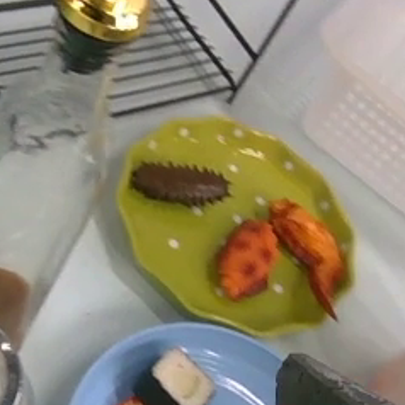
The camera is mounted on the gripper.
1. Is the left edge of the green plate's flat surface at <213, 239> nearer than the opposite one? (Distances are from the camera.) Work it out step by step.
Normal (right, down, forward): x=0.41, y=-0.55, z=-0.73
Result: yep
